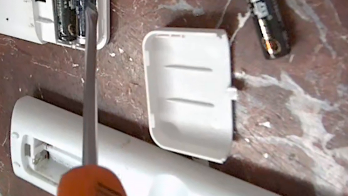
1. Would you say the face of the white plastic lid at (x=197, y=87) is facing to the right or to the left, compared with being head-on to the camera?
Left
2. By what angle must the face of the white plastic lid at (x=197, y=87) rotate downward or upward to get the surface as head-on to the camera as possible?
Turn it up by 21 degrees
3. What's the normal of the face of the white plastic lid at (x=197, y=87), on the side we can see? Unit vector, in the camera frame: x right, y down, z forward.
(-0.41, 0.36, -0.84)
